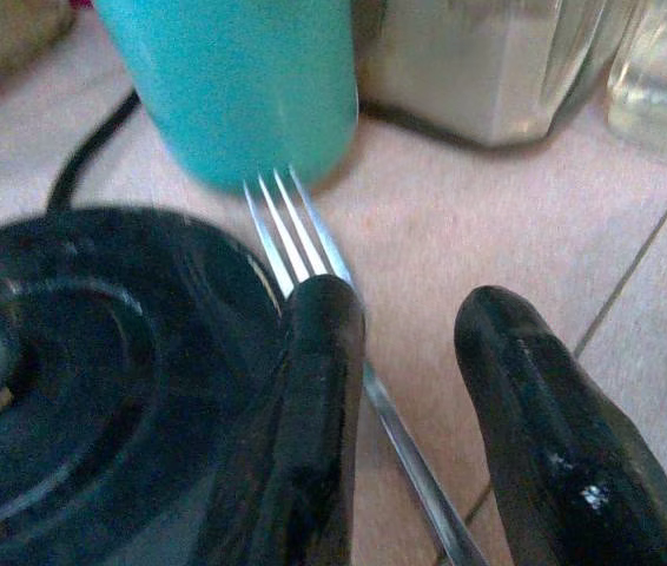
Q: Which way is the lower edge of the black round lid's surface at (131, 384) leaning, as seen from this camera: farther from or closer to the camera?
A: Closer.
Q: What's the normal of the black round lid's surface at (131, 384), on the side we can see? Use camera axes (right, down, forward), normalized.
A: x=-0.07, y=-0.59, z=-0.80
